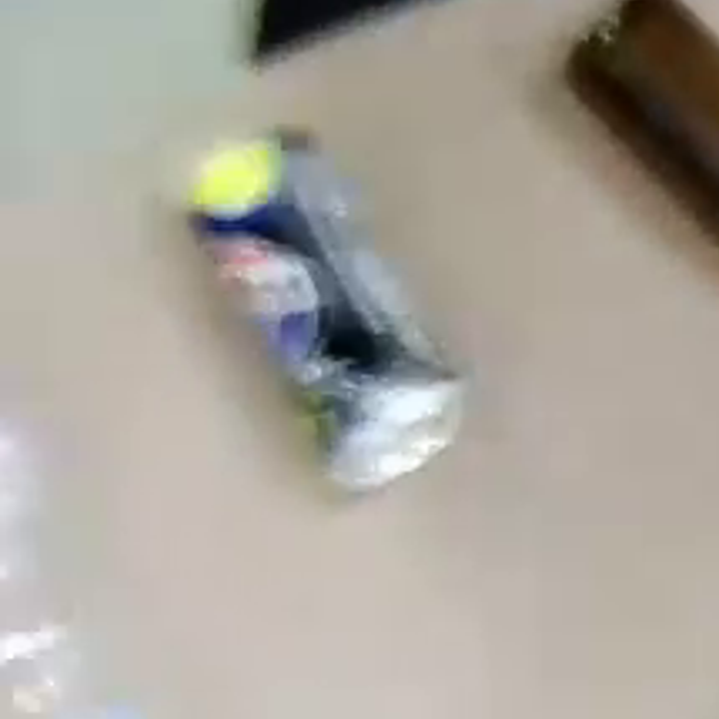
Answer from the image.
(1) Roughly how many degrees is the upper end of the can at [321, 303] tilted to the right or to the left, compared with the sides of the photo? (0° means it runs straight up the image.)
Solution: To the left by 31°
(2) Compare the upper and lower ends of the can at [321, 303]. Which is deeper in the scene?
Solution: The upper end
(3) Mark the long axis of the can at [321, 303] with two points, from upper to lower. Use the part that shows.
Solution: [229, 139] and [421, 465]
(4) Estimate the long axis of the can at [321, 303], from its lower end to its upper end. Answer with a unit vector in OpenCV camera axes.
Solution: [-0.52, -0.79, 0.33]
